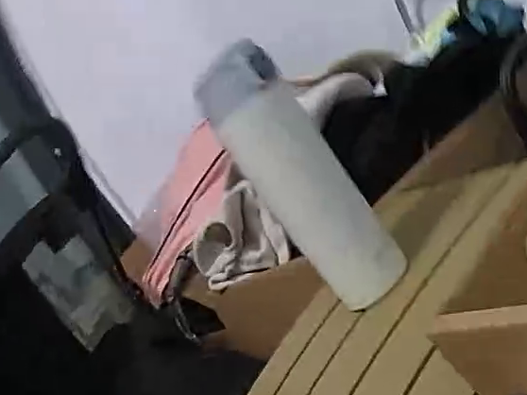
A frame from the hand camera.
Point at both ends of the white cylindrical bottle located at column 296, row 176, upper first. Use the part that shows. column 217, row 56 and column 385, row 294
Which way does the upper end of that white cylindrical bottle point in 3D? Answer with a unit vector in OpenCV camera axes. (-0.63, -0.76, -0.15)
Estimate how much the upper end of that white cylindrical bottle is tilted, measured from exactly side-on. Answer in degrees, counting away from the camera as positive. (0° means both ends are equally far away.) -10
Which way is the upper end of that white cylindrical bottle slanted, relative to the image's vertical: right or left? left
